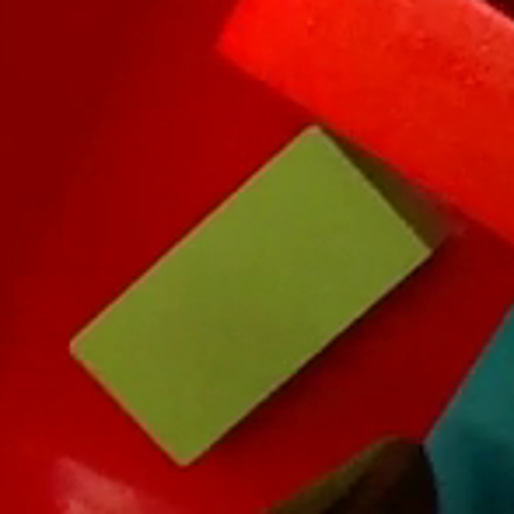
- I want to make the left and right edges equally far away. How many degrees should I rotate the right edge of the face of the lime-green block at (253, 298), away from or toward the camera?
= turn it away from the camera by 21 deg
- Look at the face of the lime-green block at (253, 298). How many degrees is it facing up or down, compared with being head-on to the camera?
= down by 12 deg
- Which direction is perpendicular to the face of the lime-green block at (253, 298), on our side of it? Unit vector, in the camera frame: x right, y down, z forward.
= (-0.35, 0.16, -0.92)
